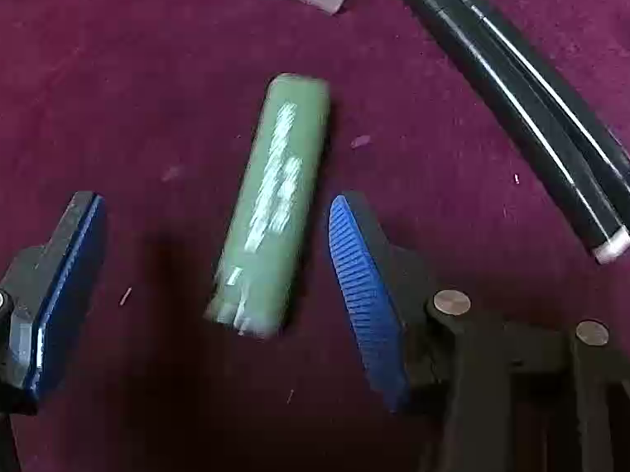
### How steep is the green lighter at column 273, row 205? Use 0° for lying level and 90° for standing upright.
2°

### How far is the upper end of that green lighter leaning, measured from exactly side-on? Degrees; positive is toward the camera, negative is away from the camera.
-20

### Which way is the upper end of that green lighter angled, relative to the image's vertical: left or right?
right

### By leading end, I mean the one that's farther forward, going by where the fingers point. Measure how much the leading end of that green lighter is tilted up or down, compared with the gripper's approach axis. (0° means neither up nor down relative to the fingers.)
up by 42°

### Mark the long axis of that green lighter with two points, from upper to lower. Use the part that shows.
column 302, row 75 and column 240, row 333

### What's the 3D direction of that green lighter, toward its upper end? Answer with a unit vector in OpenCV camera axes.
x=0.18, y=-0.94, z=0.28

